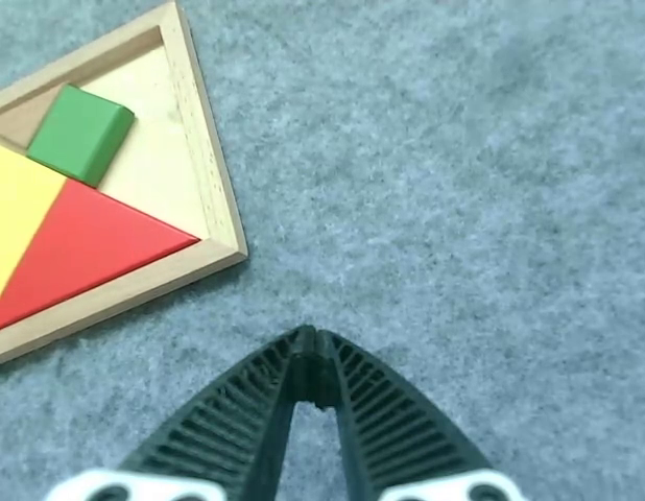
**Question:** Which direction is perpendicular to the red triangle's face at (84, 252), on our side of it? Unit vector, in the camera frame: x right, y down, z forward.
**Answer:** (-0.30, -0.26, -0.92)

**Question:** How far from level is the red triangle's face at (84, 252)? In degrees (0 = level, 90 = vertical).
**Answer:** 1°

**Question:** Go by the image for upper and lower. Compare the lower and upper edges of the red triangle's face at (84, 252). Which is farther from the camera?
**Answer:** upper

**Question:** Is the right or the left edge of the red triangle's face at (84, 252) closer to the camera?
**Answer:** right

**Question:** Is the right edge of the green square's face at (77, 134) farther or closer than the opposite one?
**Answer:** closer

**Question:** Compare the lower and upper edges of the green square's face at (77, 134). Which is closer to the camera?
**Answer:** lower

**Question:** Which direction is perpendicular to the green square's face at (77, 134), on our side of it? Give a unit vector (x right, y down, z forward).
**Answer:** (-0.28, -0.25, -0.93)

